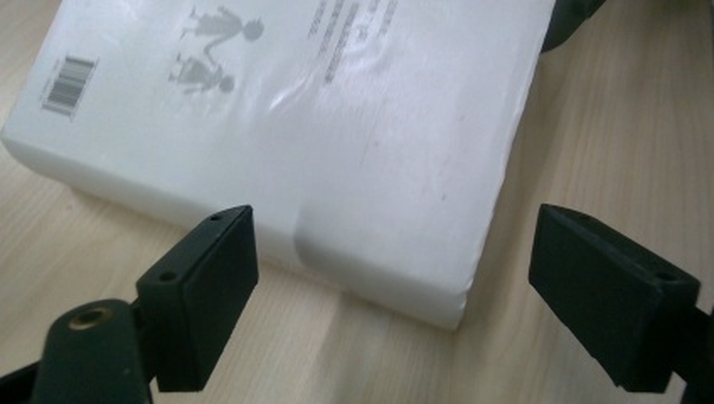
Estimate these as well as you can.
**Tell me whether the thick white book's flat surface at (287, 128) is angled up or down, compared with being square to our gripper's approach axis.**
Up

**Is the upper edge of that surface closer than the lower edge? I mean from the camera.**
No

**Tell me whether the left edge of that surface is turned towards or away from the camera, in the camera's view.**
Away from the camera

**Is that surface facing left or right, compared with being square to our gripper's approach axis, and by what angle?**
16 degrees left

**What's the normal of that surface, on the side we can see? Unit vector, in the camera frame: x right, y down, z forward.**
x=-0.25, y=-0.14, z=-0.96

